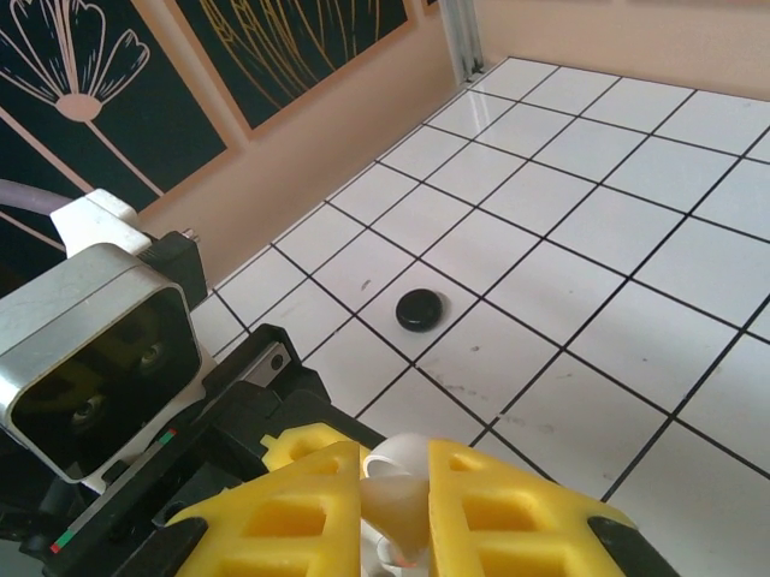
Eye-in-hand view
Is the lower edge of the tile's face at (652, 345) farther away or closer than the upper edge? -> Closer
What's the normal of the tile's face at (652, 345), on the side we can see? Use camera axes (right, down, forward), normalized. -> (-0.31, -0.62, -0.72)
